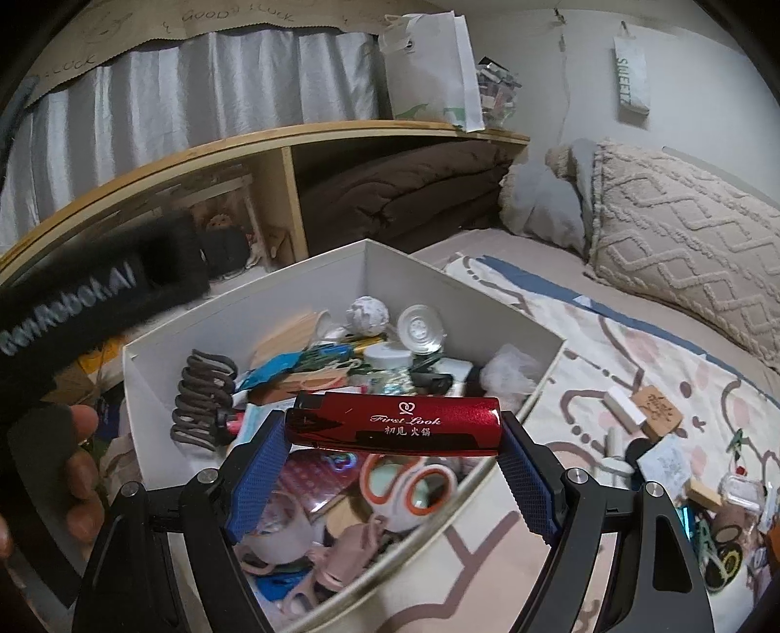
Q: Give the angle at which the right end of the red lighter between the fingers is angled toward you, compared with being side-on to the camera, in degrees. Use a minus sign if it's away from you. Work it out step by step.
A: Ends: right column 503, row 429; left column 285, row 416
Axis, left to right (right, down, forward): x=1.00, y=0.04, z=-0.08
Result: 3
